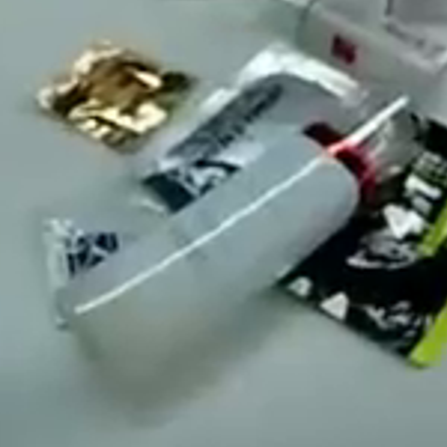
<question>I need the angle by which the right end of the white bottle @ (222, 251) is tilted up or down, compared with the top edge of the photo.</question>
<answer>Up by 37°</answer>
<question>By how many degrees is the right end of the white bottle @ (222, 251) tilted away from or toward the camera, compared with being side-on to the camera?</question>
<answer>Away by 11°</answer>
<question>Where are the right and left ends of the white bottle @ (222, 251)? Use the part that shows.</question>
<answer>(355, 142) and (84, 350)</answer>
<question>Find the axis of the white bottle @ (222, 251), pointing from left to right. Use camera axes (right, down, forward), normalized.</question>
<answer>[0.76, -0.61, 0.21]</answer>
